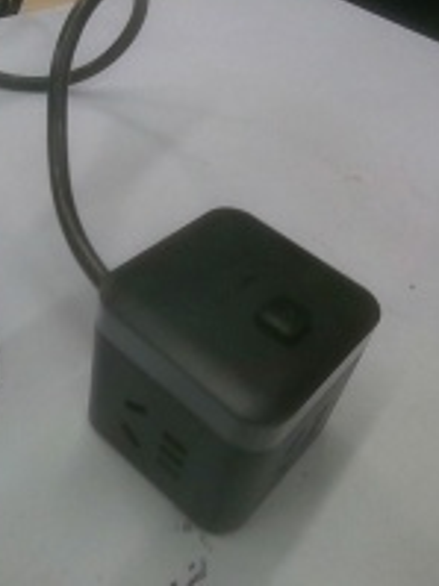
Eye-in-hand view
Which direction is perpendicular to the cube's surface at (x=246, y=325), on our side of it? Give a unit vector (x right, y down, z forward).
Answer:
[0.18, -0.67, -0.72]
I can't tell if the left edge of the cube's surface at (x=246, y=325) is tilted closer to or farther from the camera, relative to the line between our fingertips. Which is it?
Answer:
Closer
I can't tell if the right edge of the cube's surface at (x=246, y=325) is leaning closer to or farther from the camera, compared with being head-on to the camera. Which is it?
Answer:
Farther
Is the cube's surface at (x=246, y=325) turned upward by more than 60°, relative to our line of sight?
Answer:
No
